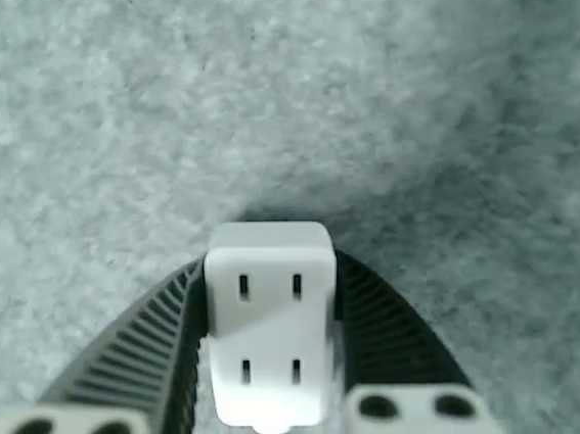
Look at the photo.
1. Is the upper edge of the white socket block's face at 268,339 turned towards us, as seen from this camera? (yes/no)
Yes.
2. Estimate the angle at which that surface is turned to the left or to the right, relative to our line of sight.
6 degrees left.
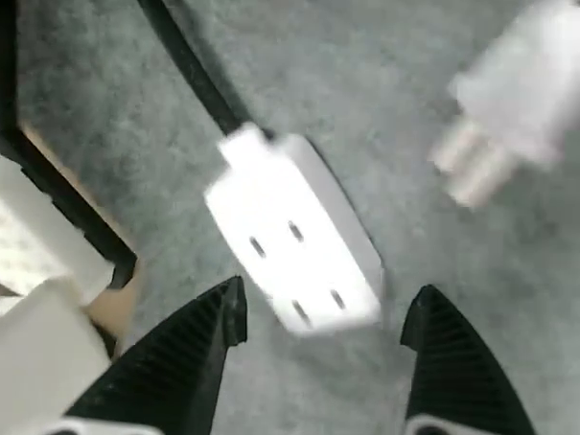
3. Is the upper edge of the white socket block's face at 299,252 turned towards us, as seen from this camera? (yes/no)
Yes.
